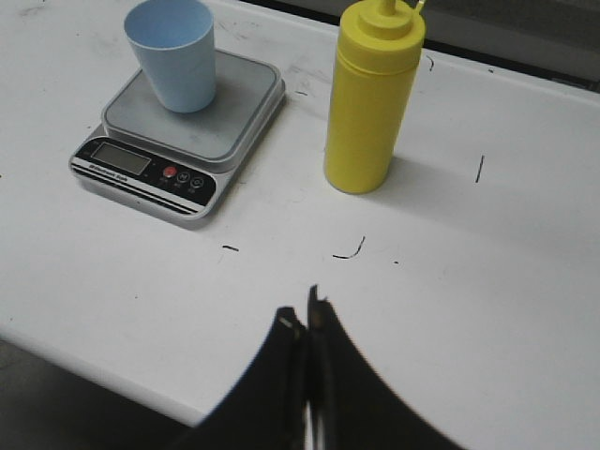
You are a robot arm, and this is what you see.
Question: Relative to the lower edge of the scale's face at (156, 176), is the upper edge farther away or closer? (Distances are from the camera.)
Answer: Farther away.

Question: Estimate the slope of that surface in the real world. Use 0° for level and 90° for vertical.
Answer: 7°.

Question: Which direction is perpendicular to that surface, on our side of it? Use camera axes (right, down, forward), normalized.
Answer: x=-0.02, y=-0.44, z=-0.90

